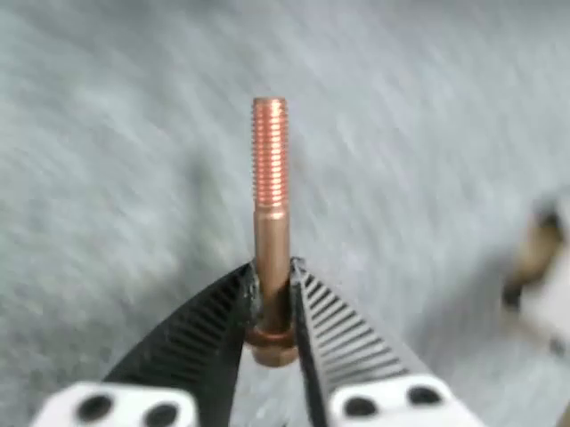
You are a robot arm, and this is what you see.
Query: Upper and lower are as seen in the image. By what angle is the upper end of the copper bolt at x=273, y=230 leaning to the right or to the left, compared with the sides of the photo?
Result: 2 degrees to the left
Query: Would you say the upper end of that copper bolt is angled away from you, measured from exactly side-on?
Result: nope
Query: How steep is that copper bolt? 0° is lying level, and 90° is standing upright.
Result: 16 degrees
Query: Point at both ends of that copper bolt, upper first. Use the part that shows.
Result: x=269, y=98 and x=277, y=365
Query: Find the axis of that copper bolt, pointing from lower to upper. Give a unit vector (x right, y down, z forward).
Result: x=-0.02, y=-0.97, z=-0.22
